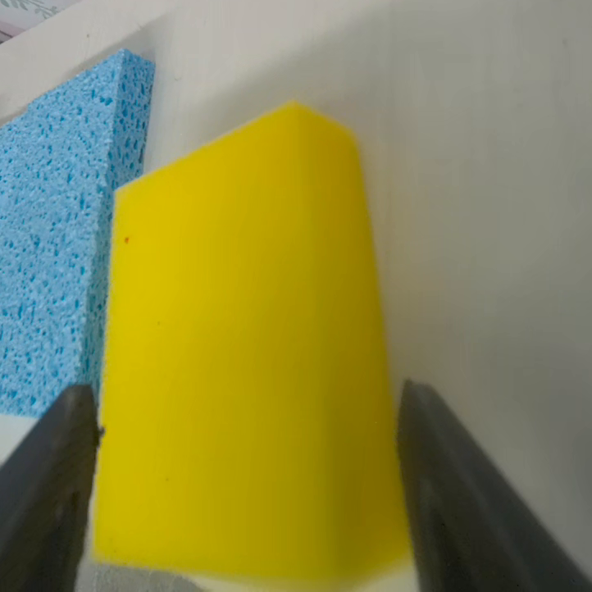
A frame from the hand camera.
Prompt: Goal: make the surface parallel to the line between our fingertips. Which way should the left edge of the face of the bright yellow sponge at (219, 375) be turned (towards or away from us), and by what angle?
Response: Turn it towards us by 40°

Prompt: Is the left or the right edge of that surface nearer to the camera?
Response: The right edge

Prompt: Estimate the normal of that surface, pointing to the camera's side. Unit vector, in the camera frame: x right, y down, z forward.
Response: x=-0.58, y=-0.16, z=-0.80

